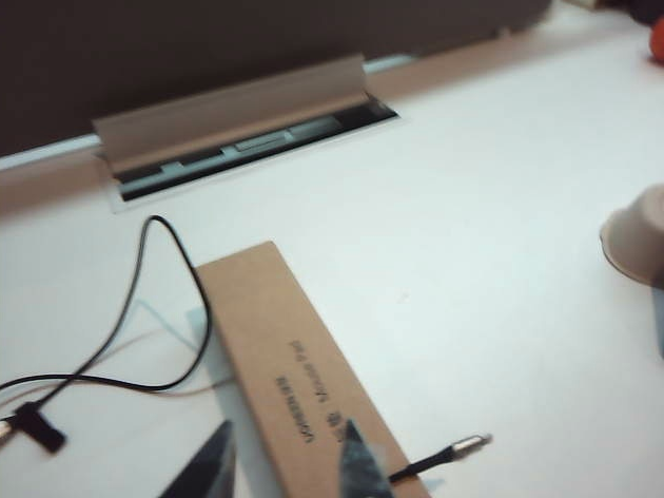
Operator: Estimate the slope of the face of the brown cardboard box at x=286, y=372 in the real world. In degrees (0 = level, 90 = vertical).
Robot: 1 degree
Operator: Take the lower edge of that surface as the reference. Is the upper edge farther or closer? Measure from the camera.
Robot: farther
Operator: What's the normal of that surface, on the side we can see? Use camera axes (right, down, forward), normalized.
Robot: (-0.03, -0.72, -0.69)
